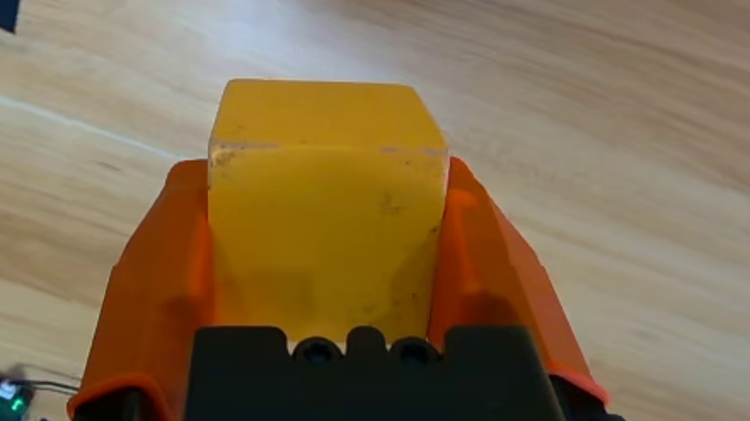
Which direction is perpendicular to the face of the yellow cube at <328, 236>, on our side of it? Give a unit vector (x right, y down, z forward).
[0.12, 0.43, -0.89]

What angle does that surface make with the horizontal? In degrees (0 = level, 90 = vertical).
8 degrees.

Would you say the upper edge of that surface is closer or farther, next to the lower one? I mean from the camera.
Closer.

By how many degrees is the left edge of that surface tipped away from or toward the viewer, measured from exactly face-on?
Toward by 4 degrees.

